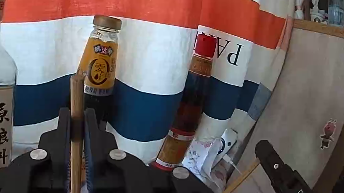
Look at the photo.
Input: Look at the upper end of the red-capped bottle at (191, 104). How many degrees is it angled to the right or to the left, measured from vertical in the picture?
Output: 17° to the right
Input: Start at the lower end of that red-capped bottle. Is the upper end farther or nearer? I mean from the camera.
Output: nearer
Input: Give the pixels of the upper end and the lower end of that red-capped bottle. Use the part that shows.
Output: (207, 34) and (165, 172)
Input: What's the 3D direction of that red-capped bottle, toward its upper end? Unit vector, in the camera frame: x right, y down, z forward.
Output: (0.26, -0.95, -0.16)
